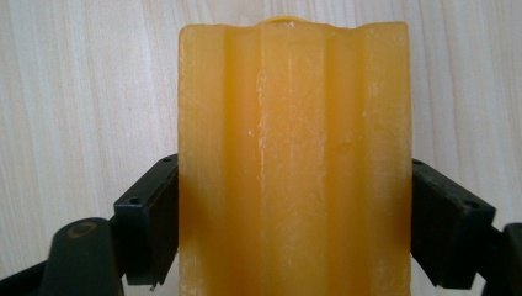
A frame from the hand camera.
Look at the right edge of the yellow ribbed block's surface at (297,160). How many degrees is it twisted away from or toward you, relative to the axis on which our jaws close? 2° toward
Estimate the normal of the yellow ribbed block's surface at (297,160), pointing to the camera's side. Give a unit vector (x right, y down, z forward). x=-0.02, y=-0.02, z=-1.00
